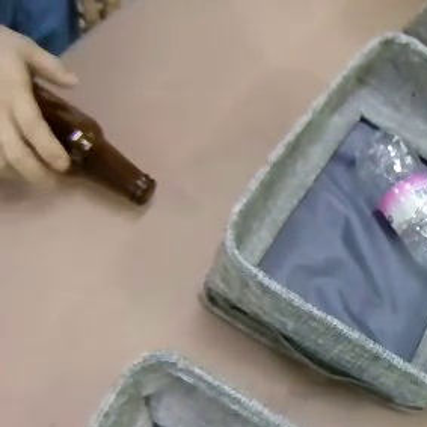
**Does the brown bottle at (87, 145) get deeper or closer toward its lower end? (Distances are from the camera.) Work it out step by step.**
Ends: lower (145, 203); upper (32, 86)
Axis, upper to lower (right, down, forward): x=0.72, y=0.66, z=-0.22
Result: closer

